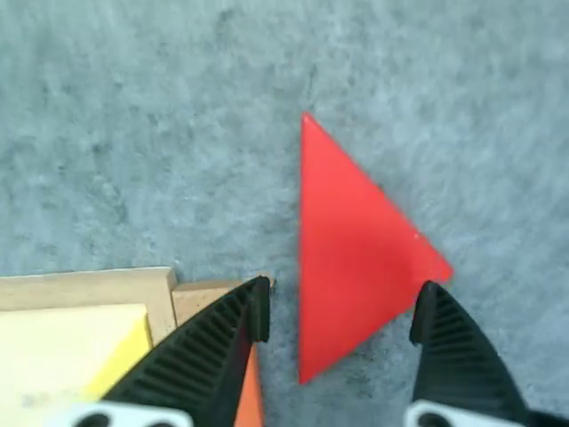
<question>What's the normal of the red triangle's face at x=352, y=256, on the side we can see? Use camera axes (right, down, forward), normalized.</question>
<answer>[-0.07, 0.24, -0.97]</answer>
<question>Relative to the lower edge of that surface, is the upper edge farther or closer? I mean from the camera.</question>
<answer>closer</answer>
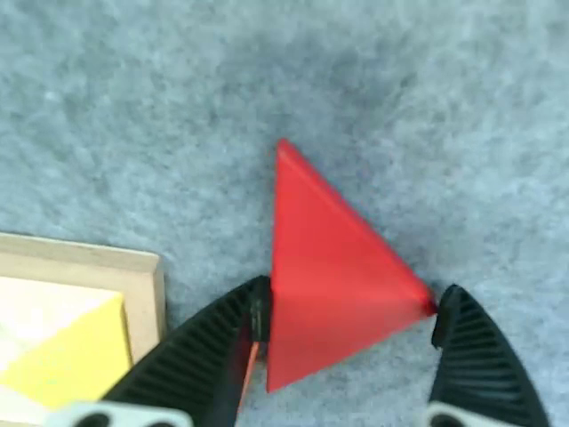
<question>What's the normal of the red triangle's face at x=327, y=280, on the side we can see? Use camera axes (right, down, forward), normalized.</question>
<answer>[-0.06, 0.52, -0.85]</answer>
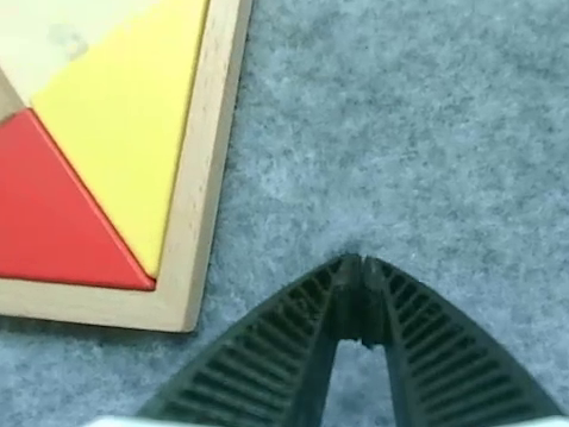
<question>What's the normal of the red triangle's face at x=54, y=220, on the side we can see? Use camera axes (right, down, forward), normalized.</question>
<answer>[-0.30, -0.15, -0.94]</answer>
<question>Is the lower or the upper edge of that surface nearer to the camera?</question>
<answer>lower</answer>
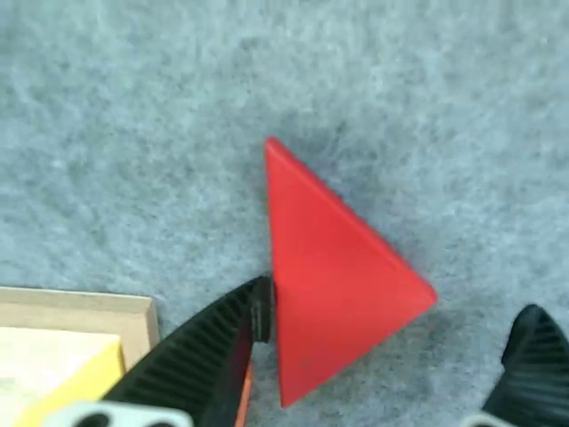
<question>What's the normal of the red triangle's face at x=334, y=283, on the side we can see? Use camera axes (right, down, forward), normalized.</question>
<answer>[-0.11, 0.43, -0.89]</answer>
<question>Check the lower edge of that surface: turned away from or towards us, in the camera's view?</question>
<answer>away</answer>
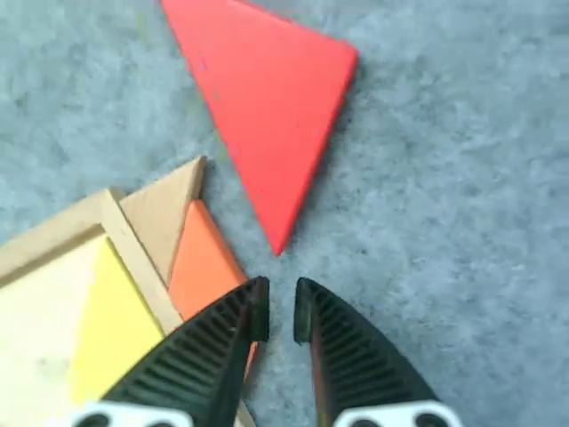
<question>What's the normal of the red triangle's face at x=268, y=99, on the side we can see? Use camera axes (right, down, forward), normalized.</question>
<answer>[-0.21, 0.18, -0.96]</answer>
